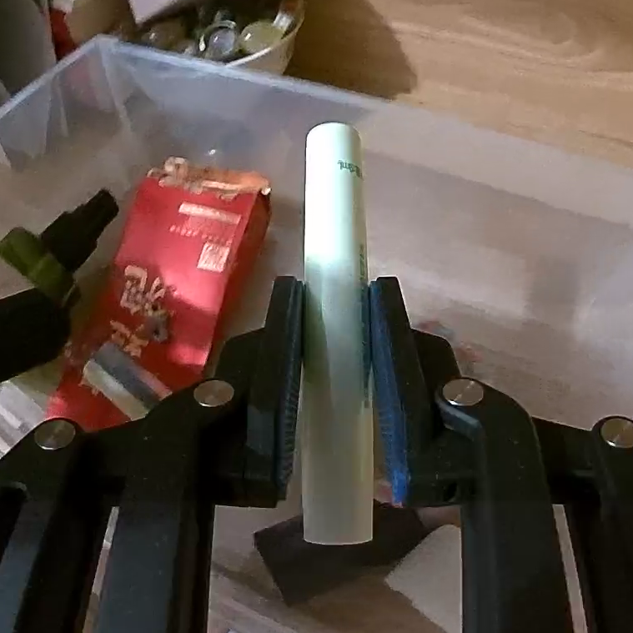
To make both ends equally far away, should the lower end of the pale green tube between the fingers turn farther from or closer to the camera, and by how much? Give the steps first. Ends: lower [338, 545]; upper [333, 122]
Axis, upper to lower (right, down, forward): x=0.00, y=0.96, z=-0.26
Result: turn it 16° farther from the camera
